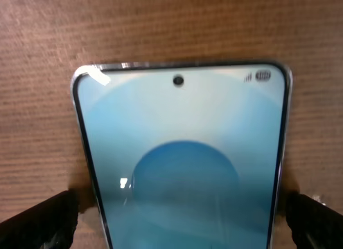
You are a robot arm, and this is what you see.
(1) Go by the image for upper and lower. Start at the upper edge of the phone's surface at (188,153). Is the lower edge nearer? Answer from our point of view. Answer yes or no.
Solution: No
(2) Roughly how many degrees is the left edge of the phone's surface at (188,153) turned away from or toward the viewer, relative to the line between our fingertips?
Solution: 0 deg
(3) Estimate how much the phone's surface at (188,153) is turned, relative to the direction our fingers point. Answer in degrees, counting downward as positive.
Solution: -6
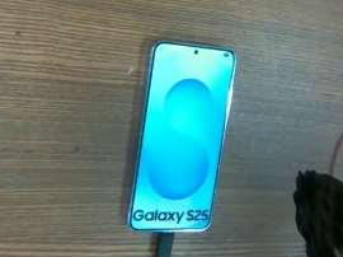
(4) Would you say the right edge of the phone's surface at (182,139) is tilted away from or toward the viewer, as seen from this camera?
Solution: Away
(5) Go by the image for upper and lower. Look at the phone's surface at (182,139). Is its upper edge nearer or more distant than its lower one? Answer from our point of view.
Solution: Nearer
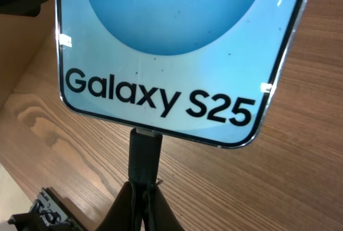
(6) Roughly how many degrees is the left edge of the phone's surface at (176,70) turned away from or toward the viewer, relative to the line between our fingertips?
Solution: Away by 15 deg
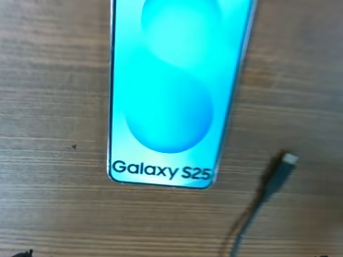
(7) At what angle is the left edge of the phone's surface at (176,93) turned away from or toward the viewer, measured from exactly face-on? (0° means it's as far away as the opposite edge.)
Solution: Toward by 2 deg
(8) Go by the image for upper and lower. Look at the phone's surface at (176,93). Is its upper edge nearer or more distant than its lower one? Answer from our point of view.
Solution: Nearer
